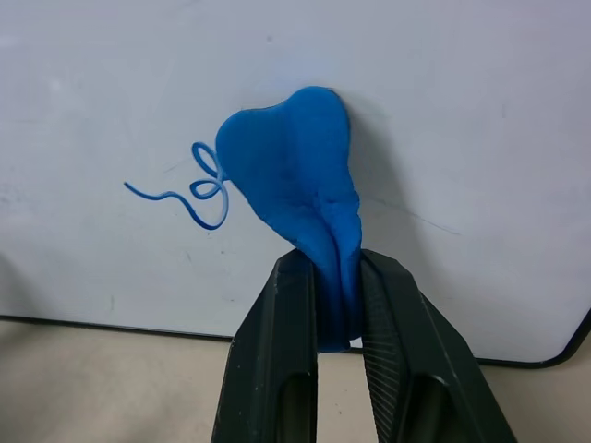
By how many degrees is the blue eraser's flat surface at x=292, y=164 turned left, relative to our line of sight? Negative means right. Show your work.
Normal (right, down, forward): [0.05, 0.06, -1.00]
Result: -3
